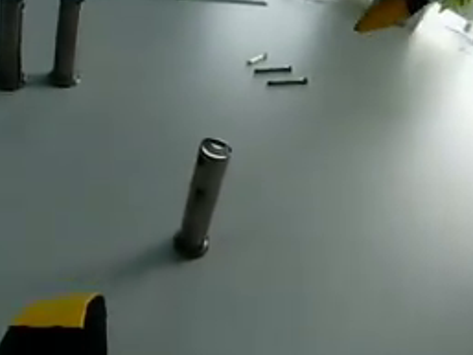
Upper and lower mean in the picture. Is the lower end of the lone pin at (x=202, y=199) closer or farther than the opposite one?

farther

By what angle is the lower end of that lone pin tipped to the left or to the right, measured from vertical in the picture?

14 deg to the left

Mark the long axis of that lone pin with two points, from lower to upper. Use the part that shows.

(x=187, y=258) and (x=218, y=139)

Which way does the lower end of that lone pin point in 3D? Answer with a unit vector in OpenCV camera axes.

x=-0.24, y=0.73, z=0.64

